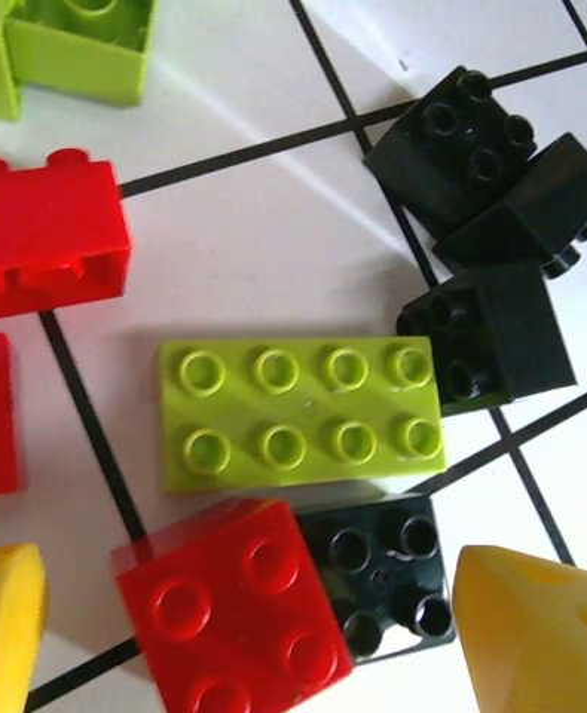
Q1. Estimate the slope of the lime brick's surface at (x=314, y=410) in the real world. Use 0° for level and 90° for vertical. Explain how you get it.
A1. Normal (right, down, forward): (0.31, -0.21, -0.93)
Up: (0.32, -0.21, -0.92)
Result: 1 degree

